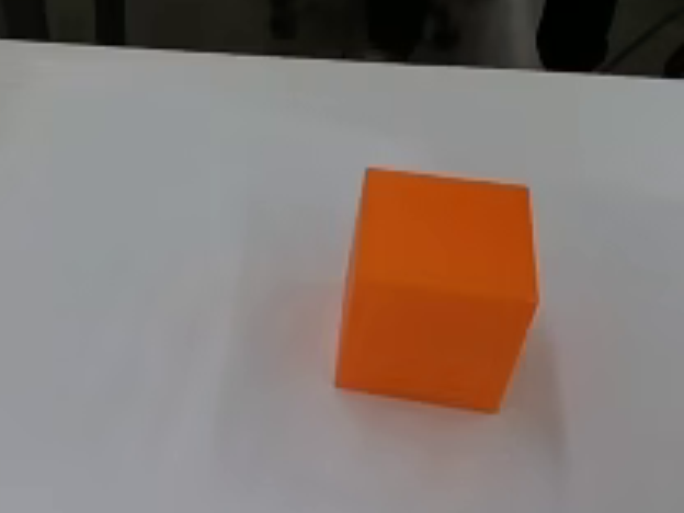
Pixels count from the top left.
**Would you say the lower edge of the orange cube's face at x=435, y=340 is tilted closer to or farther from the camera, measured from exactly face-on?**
farther

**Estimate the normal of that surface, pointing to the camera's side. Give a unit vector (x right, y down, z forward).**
x=-0.06, y=0.67, z=-0.74

